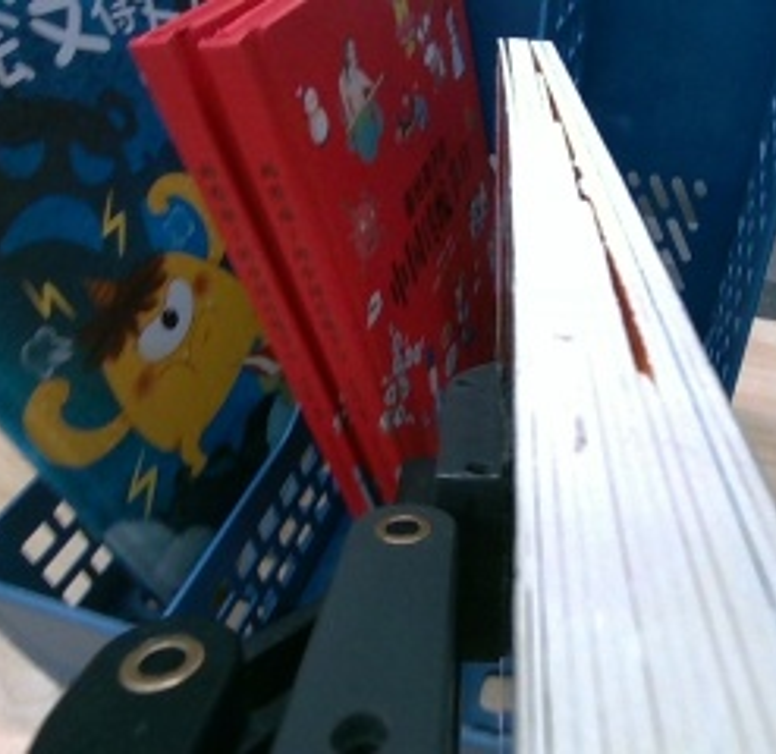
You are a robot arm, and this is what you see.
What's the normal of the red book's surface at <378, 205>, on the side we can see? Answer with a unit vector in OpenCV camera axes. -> [0.92, 0.02, -0.40]
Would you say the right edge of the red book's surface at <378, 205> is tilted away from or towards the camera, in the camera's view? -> Away
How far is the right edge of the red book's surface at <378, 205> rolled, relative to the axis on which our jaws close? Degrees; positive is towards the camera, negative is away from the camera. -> -75
